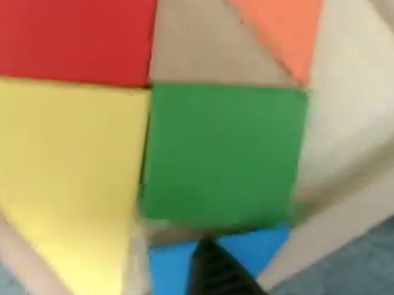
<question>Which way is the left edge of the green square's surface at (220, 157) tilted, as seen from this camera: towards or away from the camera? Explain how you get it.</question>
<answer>Normal (right, down, forward): (0.17, 0.19, -0.97)
Result: Towards the camera.</answer>
